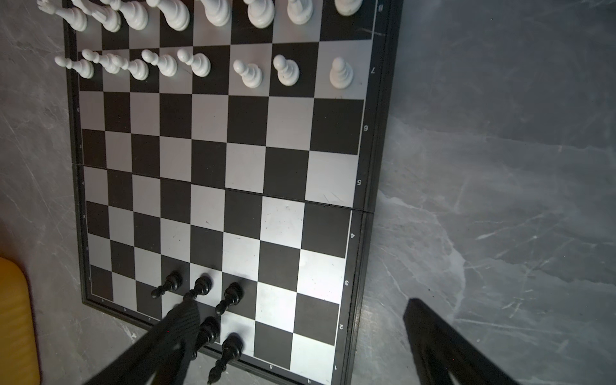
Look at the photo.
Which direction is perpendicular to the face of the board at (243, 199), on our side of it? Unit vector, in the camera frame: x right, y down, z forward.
x=-0.25, y=0.15, z=-0.96

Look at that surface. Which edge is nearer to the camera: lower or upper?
upper

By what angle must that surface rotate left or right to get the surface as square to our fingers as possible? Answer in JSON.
{"turn": "right", "degrees": 18}

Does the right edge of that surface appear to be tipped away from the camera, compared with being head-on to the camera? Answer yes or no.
no

